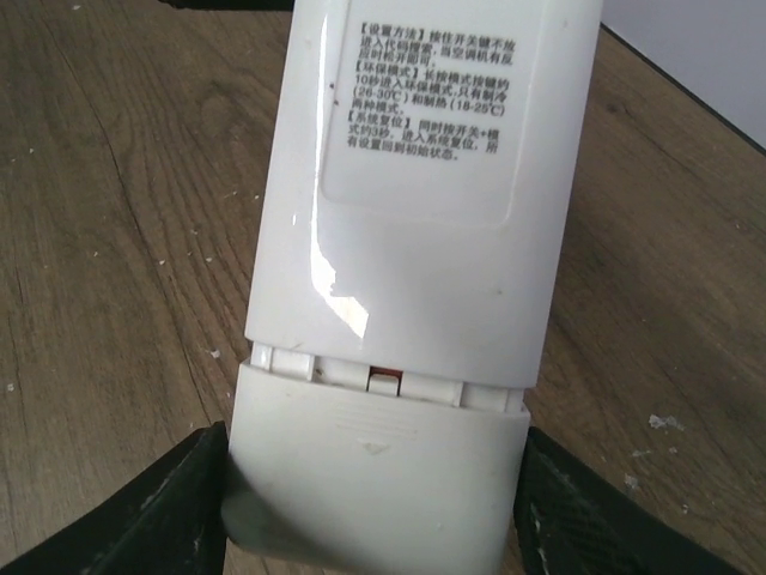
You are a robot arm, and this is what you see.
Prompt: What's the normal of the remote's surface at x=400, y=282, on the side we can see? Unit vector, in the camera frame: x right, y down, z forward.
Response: x=-0.05, y=0.00, z=-1.00

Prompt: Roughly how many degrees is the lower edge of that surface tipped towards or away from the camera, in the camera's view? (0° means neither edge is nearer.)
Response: 1° towards the camera

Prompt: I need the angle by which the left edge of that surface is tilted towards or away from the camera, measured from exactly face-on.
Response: 1° away from the camera

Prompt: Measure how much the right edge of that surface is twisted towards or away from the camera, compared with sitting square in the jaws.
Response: 2° towards the camera

